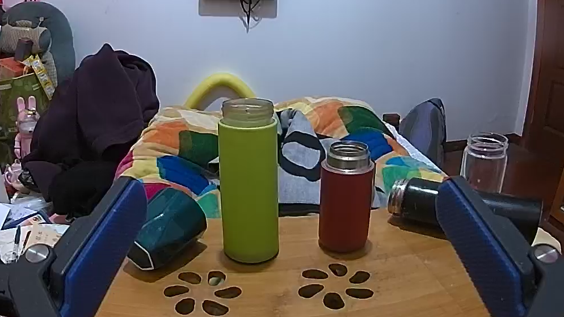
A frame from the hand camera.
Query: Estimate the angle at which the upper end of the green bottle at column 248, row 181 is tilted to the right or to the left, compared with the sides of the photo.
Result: 0 deg.
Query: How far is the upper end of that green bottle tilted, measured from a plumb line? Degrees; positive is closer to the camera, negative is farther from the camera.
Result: -1
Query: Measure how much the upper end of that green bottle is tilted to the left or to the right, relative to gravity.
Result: Right by 2 deg.
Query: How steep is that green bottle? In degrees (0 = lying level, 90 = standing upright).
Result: 88 deg.
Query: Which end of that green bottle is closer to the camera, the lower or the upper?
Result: Upper.
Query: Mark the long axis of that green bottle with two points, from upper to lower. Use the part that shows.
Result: column 249, row 98 and column 248, row 263
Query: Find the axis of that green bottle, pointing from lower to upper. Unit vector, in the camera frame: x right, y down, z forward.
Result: x=0.04, y=-0.94, z=-0.33
